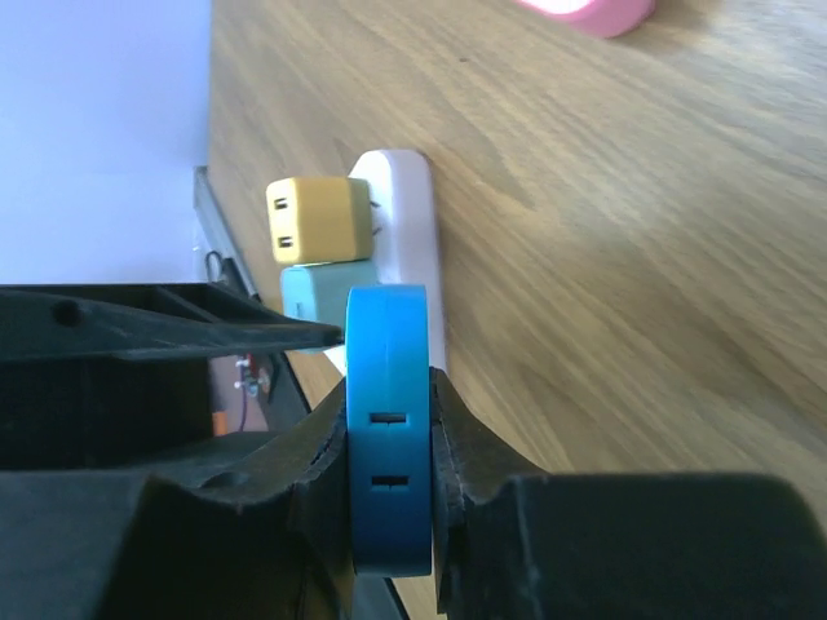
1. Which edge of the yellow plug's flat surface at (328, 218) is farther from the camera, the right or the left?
right
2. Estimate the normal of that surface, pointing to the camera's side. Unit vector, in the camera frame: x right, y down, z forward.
x=0.67, y=0.05, z=-0.74
